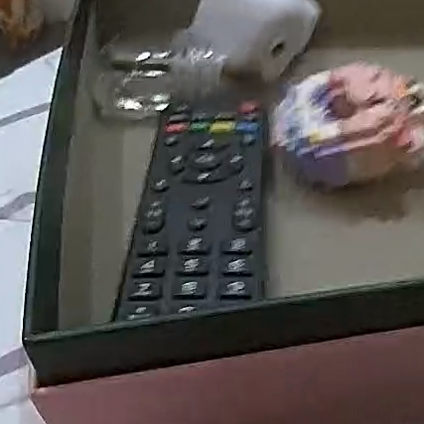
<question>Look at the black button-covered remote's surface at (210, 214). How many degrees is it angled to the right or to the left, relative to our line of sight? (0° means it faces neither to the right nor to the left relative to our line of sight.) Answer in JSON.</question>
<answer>{"direction": "left", "degrees": 9}</answer>
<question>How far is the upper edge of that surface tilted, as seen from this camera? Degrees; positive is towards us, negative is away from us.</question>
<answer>-51</answer>
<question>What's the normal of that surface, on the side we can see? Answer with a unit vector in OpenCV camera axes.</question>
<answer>x=-0.09, y=-0.77, z=-0.63</answer>
